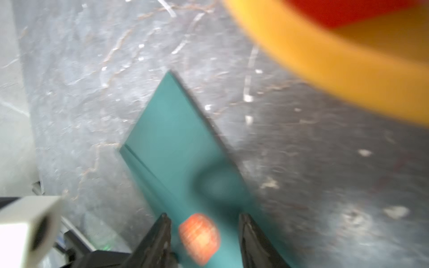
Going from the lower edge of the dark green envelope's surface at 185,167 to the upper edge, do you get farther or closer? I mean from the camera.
Closer

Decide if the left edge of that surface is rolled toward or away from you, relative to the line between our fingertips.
Away

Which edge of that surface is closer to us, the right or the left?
Right

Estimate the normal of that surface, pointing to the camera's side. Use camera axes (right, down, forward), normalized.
[-0.44, 0.15, -0.88]

